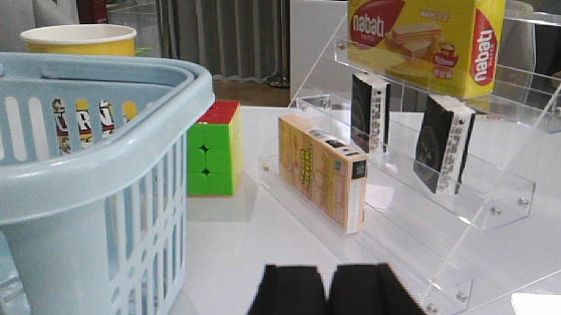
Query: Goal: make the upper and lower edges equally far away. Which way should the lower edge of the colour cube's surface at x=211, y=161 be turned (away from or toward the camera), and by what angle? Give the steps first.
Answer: Normal (right, down, forward): [0.01, 0.43, -0.90]
Result: turn it 26° toward the camera
